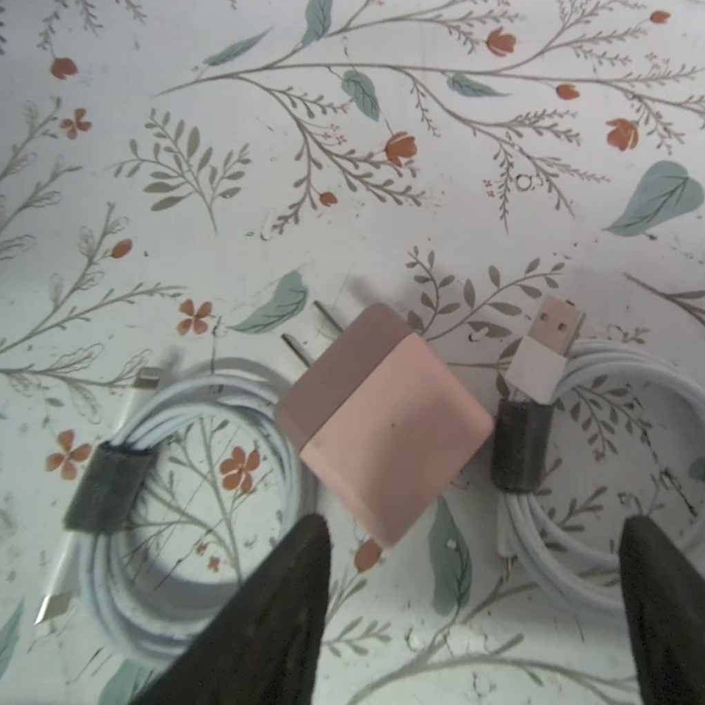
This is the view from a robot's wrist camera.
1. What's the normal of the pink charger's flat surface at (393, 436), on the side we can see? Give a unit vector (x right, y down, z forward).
(-0.11, 0.01, -0.99)
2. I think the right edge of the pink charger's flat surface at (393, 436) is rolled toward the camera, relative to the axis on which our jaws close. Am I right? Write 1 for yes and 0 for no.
0
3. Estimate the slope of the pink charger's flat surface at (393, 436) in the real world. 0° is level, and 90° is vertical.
15 degrees
